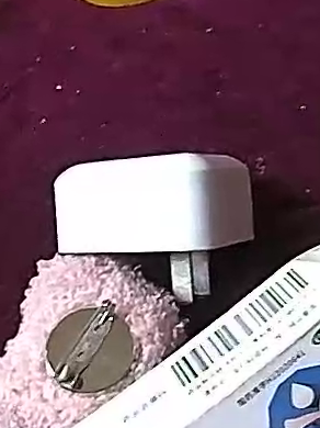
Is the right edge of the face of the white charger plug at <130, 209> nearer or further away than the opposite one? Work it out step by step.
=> Normal (right, down, forward): [-0.47, -0.10, -0.88]
Result: Nearer
